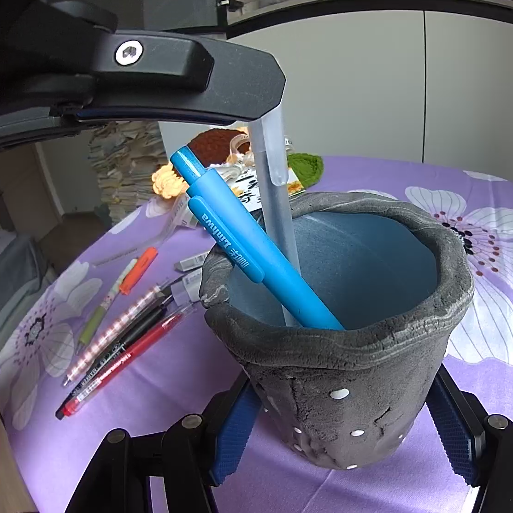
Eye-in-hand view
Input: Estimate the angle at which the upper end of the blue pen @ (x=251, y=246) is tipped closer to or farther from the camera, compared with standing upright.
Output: 19 deg farther
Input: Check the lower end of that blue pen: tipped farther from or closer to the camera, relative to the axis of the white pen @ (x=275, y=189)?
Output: closer
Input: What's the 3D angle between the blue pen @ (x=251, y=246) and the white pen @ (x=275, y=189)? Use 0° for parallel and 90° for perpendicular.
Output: 30 deg
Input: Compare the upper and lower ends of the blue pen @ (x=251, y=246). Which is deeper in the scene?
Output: lower
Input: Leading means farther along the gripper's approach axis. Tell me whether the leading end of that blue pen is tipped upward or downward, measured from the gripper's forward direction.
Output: down
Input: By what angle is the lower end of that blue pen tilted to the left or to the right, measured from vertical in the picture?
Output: 40 deg right
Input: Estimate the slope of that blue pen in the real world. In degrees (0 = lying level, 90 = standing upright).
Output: 60 deg
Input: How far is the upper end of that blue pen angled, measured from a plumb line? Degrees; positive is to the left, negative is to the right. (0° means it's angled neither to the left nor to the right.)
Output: 25
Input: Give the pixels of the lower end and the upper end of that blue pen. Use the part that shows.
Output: (x=332, y=338) and (x=176, y=151)
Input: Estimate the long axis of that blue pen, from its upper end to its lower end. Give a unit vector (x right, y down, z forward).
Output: x=0.64, y=0.74, z=0.21
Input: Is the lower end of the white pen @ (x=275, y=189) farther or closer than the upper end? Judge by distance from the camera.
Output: farther
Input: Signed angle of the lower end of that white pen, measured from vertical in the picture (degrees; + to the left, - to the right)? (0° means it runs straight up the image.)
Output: -8
